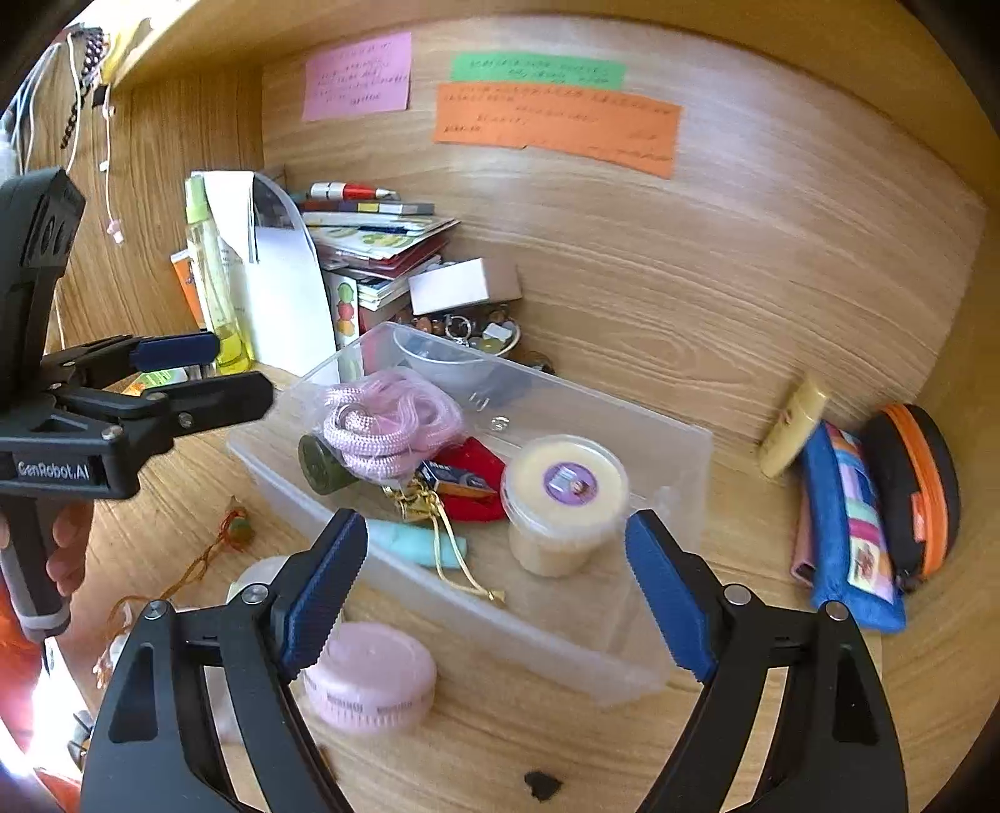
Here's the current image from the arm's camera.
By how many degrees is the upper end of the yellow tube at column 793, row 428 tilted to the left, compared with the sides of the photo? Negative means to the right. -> -31
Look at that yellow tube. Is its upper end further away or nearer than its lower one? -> nearer
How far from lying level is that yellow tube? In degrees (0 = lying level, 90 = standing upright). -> 89 deg
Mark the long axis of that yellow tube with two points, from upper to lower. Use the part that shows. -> column 820, row 381 and column 763, row 473
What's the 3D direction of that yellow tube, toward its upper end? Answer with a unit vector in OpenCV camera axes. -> [0.06, -0.77, -0.64]
